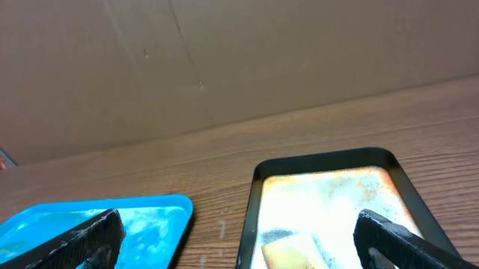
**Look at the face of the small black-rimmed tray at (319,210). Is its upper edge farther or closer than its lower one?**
Farther

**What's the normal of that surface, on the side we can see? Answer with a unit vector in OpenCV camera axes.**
(-0.26, -0.86, -0.43)

